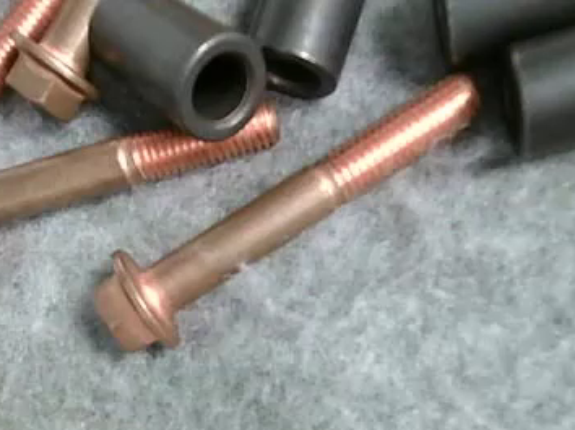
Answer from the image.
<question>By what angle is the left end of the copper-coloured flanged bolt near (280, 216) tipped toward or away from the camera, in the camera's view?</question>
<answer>2 degrees toward the camera</answer>
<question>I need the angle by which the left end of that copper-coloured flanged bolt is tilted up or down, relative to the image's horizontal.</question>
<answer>32 degrees down</answer>
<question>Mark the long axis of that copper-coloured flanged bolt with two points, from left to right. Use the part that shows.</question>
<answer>(107, 325) and (477, 91)</answer>
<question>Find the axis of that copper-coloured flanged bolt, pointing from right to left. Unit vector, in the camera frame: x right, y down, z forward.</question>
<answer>[-0.85, 0.52, -0.04]</answer>
